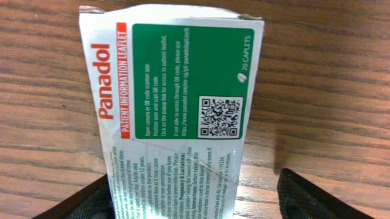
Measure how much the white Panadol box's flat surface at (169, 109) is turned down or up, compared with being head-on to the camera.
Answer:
down by 17 degrees
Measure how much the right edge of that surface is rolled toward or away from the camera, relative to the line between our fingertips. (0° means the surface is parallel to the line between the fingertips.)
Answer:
away by 2 degrees
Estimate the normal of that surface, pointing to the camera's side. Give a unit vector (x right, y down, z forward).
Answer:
[0.03, 0.29, -0.96]
